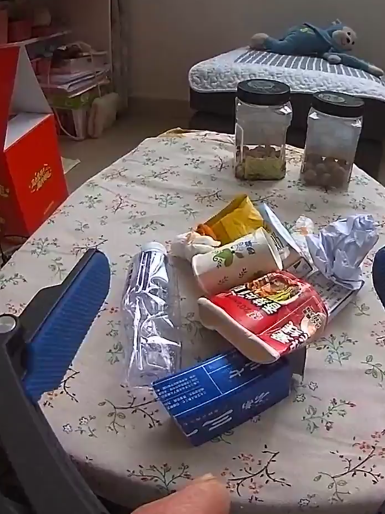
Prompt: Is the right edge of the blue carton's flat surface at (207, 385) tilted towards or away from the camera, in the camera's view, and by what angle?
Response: Away from the camera by 1°

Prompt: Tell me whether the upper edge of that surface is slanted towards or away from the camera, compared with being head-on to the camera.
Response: Away from the camera

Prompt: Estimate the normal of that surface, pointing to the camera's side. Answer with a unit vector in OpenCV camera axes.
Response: (0.01, -0.73, -0.68)

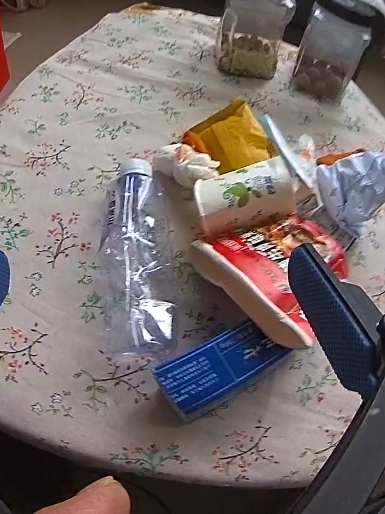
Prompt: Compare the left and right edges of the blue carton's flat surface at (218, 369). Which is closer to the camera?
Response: The left edge

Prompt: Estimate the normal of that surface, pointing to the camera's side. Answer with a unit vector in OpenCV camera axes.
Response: (0.20, -0.46, -0.87)

